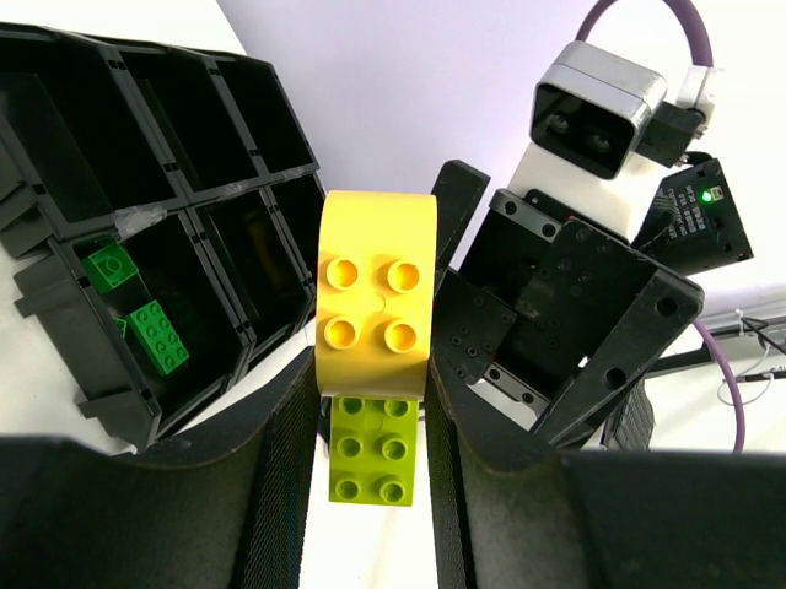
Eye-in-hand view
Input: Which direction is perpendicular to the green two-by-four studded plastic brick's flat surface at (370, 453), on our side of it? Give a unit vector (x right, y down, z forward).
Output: x=0.03, y=0.10, z=-0.99
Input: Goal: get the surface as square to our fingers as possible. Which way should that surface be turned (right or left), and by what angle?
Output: turn it left by 3 deg
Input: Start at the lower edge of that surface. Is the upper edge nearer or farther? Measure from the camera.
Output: nearer
